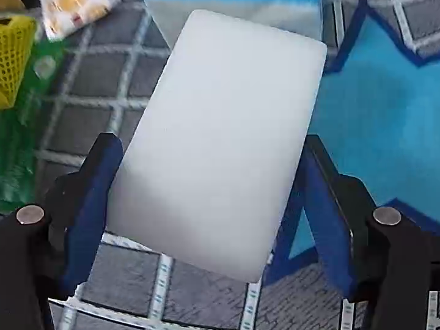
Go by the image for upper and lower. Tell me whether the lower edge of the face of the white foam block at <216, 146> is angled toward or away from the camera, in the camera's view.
toward
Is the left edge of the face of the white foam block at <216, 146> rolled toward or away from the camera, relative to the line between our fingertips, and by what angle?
away by 1°
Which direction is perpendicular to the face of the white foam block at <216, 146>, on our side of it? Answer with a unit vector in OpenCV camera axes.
x=0.01, y=-0.22, z=-0.98
